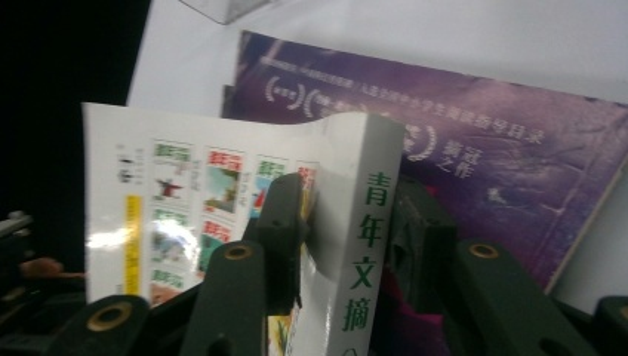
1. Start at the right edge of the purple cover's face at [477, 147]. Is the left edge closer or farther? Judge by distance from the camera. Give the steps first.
Normal (right, down, forward): [-0.66, -0.17, -0.73]
Result: Farther
